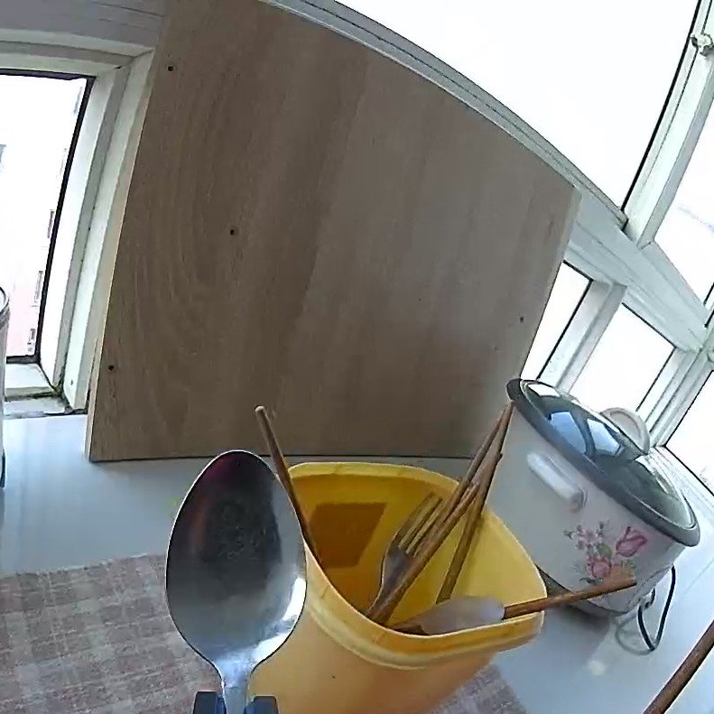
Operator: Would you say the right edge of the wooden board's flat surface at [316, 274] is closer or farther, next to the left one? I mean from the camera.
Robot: farther
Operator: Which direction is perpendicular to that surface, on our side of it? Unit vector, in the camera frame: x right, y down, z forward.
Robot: x=0.61, y=0.34, z=-0.72
